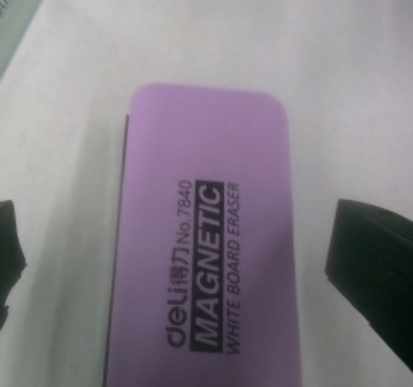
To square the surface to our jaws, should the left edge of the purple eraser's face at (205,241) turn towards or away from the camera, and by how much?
turn it 5 degrees away from the camera
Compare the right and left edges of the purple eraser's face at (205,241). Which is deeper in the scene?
right
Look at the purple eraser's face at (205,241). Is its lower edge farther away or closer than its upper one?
closer
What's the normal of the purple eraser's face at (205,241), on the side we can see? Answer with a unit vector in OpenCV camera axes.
[0.27, -0.29, -0.92]
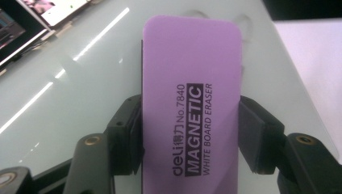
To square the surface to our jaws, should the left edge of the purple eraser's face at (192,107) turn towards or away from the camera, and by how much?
turn it 5 degrees away from the camera
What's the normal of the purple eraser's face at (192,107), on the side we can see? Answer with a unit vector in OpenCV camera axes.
[0.09, -0.01, -1.00]
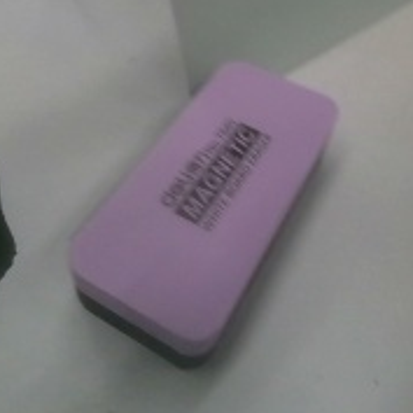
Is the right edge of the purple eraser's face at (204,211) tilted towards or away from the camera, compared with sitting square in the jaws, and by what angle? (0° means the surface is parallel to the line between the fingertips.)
3 degrees away
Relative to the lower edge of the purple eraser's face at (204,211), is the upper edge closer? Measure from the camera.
no
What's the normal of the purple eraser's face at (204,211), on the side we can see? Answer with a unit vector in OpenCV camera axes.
[0.12, -0.55, -0.83]
